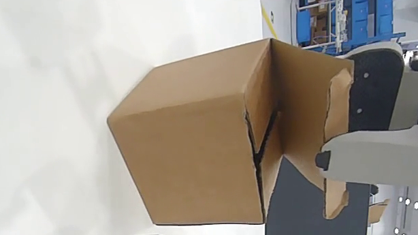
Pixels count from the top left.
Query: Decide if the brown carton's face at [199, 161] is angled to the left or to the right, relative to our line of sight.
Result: left
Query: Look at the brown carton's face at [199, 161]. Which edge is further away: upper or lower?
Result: lower
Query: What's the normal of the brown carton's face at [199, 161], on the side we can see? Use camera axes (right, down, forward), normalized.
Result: x=-0.24, y=0.40, z=-0.88
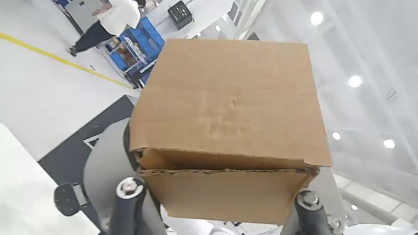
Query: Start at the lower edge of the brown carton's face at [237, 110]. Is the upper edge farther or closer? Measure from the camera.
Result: farther
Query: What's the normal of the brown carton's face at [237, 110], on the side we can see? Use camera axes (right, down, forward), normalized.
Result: x=-0.05, y=-0.63, z=-0.77
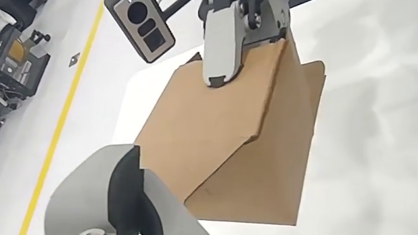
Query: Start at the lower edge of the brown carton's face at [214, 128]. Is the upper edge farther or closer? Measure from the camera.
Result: farther
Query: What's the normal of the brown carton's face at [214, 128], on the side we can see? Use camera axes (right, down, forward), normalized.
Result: x=-0.43, y=-0.68, z=-0.60
